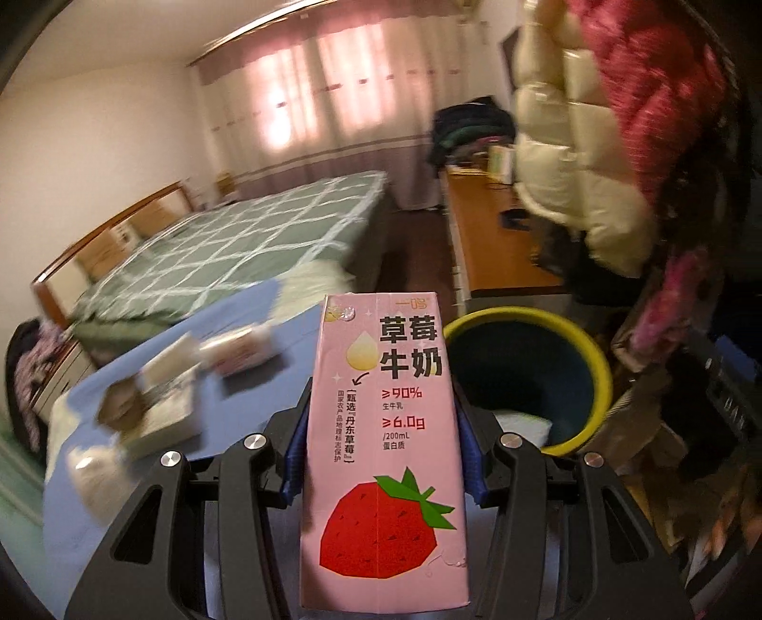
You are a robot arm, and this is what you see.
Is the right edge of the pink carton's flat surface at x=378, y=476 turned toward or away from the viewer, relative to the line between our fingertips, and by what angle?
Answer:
toward by 4 degrees
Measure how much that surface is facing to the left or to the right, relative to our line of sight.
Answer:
left by 3 degrees
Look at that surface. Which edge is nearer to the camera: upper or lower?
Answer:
lower
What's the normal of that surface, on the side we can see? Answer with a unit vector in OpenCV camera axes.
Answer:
x=-0.05, y=-0.69, z=-0.73
